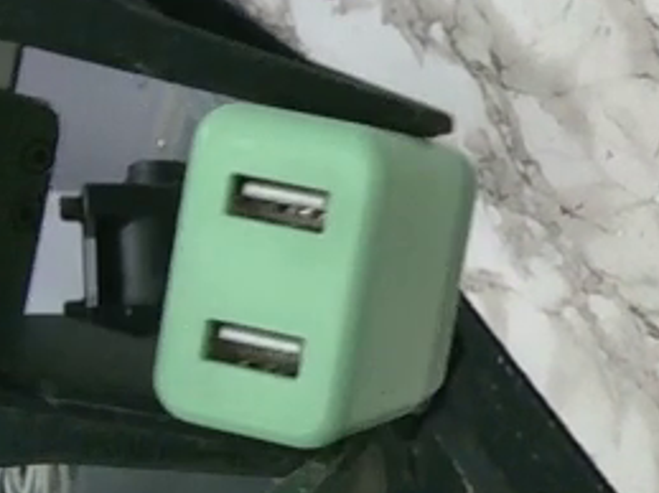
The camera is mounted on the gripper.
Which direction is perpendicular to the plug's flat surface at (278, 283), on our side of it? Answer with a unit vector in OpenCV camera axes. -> [-0.38, 0.01, -0.93]
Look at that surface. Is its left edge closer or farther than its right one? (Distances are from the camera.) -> farther
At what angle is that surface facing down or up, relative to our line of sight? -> 3° down
